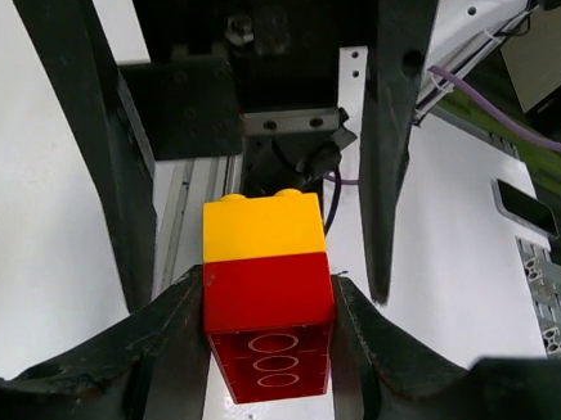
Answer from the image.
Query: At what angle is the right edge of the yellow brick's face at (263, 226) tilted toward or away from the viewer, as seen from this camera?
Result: Toward the viewer by 6 degrees
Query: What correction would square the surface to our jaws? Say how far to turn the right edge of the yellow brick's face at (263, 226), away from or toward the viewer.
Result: Turn it away from the viewer by 2 degrees
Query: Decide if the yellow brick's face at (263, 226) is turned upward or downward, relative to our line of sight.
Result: Upward
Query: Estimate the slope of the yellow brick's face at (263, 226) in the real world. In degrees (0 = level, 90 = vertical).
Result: 32 degrees
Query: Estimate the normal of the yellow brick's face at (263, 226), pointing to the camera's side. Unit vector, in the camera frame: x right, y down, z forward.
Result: [-0.06, -0.55, -0.83]
